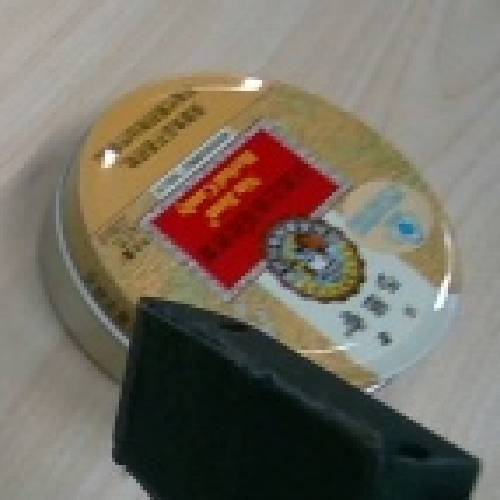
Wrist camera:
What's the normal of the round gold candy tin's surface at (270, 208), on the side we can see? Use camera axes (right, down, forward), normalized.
x=0.48, y=-0.48, z=-0.73
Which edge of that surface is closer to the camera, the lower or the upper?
lower
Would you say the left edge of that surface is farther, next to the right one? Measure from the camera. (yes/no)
no
